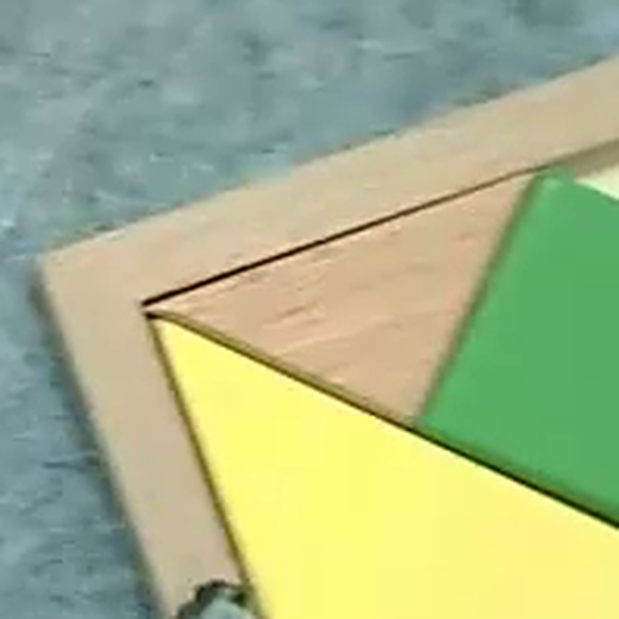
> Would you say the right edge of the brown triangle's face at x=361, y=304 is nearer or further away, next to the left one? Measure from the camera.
further away
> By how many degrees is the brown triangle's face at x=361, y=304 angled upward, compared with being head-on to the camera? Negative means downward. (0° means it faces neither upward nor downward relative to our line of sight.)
5
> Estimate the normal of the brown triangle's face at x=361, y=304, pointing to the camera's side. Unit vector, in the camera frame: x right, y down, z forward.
x=0.27, y=-0.08, z=-0.96
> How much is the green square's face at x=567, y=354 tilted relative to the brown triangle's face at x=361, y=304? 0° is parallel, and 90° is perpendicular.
1 deg
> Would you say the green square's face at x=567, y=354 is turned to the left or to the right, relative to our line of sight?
to the right
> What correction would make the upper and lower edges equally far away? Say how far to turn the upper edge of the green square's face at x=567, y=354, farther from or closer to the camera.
turn it closer to the camera by 2 deg
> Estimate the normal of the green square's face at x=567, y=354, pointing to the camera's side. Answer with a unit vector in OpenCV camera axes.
x=0.24, y=-0.07, z=-0.97
